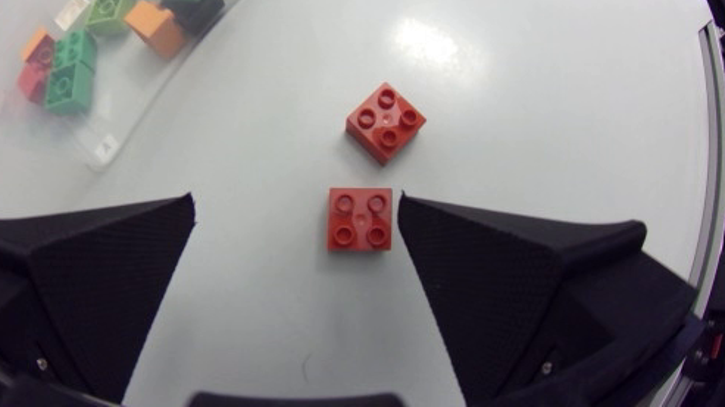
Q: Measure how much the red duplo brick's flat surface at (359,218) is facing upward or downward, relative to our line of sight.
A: 3° upward
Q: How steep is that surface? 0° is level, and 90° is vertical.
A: 1°
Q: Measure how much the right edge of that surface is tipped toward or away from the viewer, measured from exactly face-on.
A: 4° away from the viewer
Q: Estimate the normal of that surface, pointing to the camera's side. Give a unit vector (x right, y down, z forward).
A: (0.08, -0.09, -0.99)
